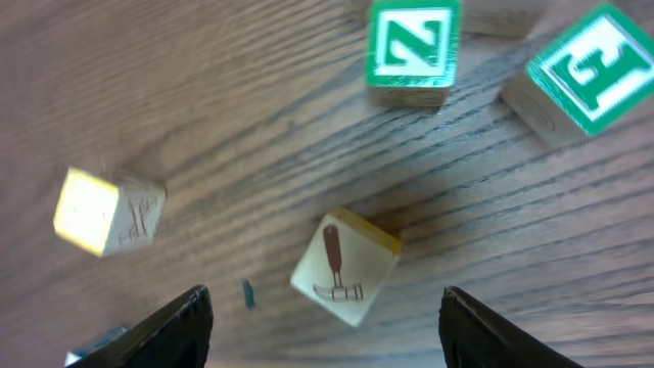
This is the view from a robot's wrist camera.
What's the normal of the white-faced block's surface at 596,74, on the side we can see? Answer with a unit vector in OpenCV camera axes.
x=-0.27, y=0.00, z=-0.96
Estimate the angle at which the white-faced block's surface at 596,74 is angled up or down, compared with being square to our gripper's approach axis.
up by 24 degrees
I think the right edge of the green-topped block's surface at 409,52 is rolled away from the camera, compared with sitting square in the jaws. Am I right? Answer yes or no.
no
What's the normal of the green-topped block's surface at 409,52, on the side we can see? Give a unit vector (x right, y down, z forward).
x=-0.24, y=0.03, z=-0.97
